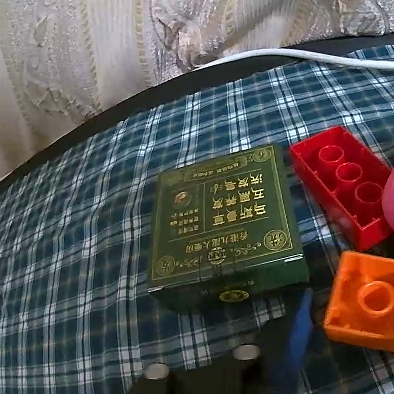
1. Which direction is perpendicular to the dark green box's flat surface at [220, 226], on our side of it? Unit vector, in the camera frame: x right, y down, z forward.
(-0.37, -0.62, -0.69)
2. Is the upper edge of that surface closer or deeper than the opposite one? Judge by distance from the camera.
Deeper.
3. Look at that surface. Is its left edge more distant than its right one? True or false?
True.
